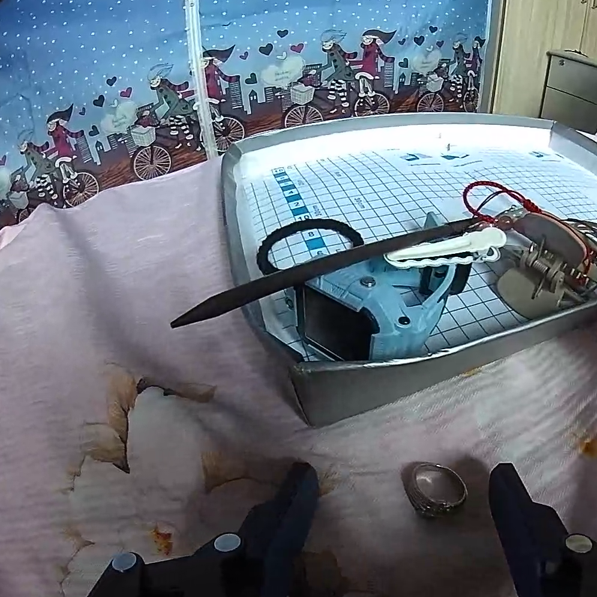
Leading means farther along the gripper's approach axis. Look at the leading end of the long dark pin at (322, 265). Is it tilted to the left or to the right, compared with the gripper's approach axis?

Right

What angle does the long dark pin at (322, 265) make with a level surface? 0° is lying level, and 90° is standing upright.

15°

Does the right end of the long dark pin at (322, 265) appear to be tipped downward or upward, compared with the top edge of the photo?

Up

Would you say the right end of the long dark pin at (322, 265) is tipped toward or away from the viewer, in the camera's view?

Away

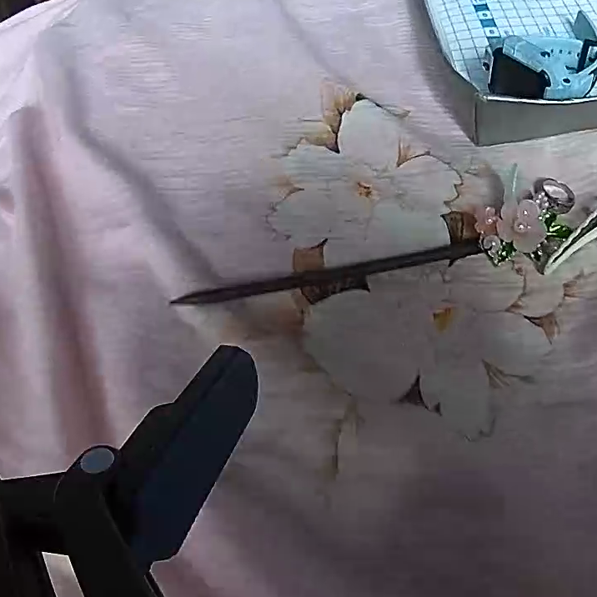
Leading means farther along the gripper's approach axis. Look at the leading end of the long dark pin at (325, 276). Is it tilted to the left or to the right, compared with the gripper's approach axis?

Right

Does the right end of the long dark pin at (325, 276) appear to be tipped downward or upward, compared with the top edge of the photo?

Up

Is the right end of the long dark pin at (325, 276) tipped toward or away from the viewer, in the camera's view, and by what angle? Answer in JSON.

{"direction": "away", "degrees": 5}

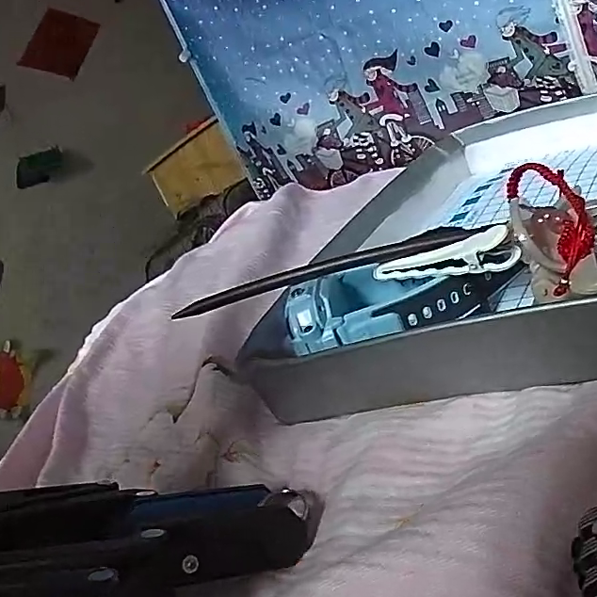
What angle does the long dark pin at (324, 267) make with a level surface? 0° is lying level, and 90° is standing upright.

13°

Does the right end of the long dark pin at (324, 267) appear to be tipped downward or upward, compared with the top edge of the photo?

Up

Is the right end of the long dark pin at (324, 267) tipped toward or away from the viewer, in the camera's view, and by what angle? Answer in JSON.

{"direction": "toward", "degrees": 15}

